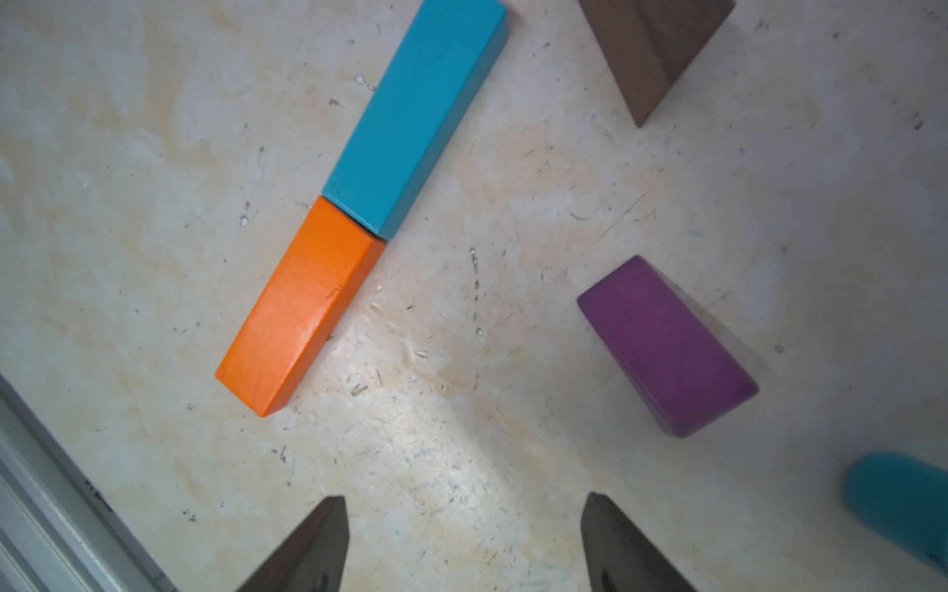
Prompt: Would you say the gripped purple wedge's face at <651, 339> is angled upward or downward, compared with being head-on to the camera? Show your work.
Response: Normal (right, down, forward): x=-0.32, y=-0.28, z=-0.91
Result: Upward

